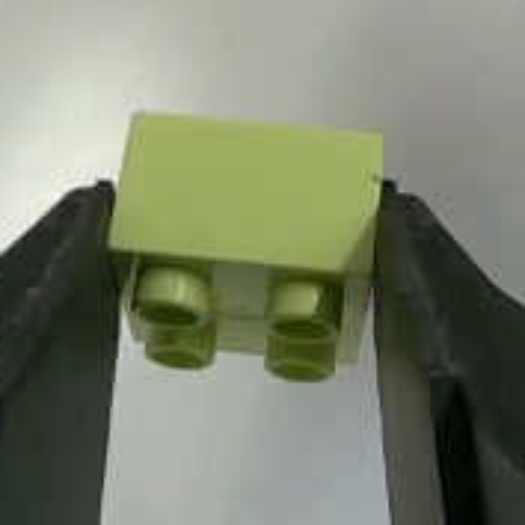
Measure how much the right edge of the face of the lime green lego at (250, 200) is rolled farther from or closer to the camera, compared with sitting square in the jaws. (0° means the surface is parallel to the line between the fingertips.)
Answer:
3° farther from the camera
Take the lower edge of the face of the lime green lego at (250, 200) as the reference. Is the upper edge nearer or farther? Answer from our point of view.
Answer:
farther
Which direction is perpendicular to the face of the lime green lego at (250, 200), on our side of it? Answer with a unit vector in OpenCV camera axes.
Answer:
x=0.01, y=-0.36, z=-0.93
